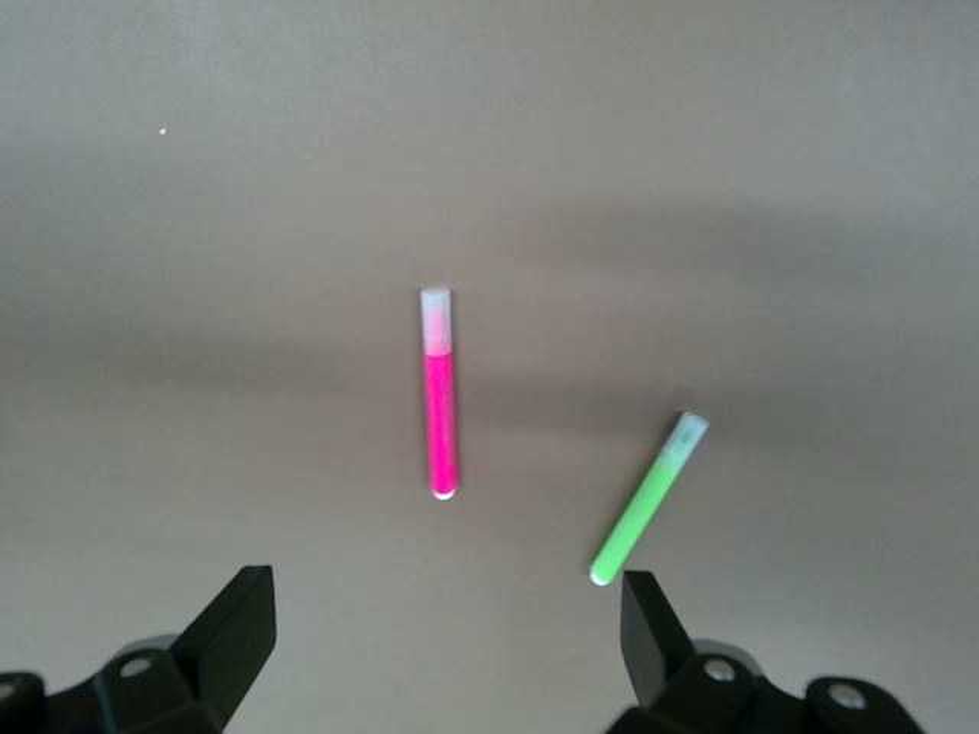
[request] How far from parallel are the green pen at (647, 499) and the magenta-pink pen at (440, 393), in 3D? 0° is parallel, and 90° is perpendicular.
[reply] 23 deg
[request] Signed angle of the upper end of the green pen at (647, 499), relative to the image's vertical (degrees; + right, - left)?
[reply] 31
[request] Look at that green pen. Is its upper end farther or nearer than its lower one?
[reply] nearer
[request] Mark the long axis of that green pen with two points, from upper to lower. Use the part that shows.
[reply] (698, 415) and (595, 583)
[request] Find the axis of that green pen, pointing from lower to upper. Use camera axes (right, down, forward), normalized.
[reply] [0.37, -0.86, -0.36]
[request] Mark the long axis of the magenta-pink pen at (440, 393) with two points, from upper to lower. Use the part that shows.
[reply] (435, 288) and (445, 499)
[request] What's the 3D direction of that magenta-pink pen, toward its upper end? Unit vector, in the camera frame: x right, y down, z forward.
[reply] [-0.01, -0.93, -0.37]
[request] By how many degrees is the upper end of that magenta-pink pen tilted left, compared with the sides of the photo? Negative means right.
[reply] 3
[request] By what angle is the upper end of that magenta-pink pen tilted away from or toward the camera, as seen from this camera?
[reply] 25 deg toward
